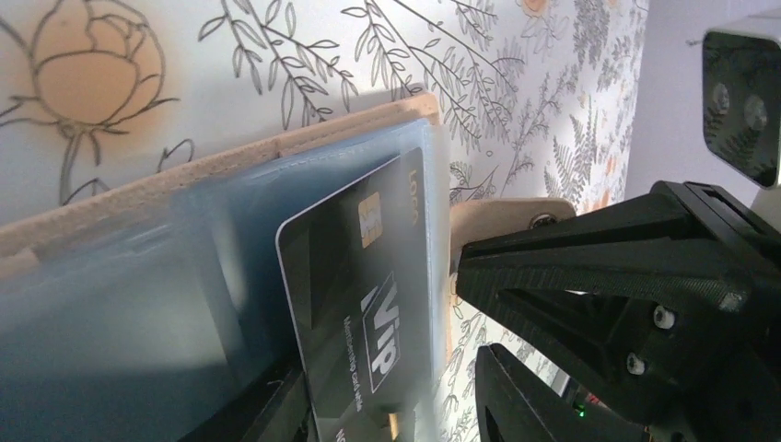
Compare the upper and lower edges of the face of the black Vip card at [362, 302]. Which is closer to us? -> Upper
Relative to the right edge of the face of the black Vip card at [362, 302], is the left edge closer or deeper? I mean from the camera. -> Closer
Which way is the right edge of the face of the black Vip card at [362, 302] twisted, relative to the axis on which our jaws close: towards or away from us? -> Away
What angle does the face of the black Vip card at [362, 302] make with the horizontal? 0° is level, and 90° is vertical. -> 7 degrees
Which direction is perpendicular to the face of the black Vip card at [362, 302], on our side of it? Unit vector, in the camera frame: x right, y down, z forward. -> [0.85, 0.19, -0.49]
